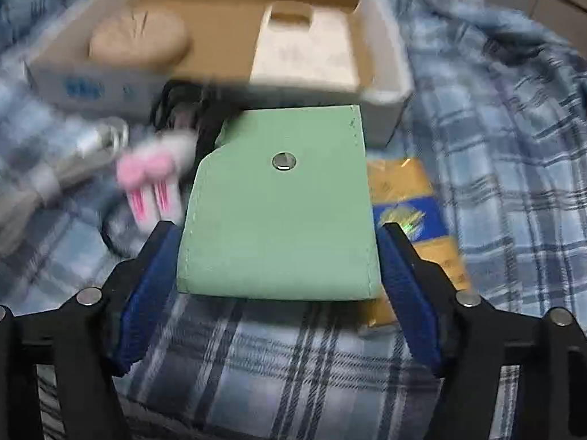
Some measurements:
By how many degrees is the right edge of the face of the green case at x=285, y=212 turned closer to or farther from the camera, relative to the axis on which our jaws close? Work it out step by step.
Normal (right, down, forward): [-0.08, -0.58, -0.81]
Line between the fingertips: [1.00, 0.00, 0.06]
Result: closer by 7°
